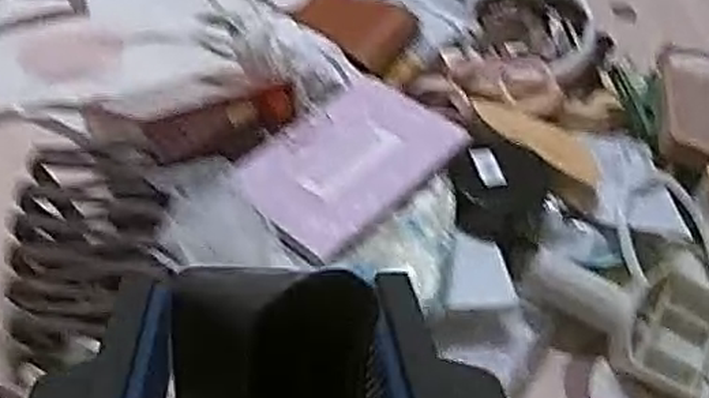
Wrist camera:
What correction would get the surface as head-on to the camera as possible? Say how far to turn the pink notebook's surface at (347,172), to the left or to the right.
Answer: Turn it right by 5 degrees
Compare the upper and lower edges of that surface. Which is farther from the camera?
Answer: Upper
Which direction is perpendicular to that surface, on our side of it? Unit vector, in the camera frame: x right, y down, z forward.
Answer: (-0.06, -0.67, -0.74)
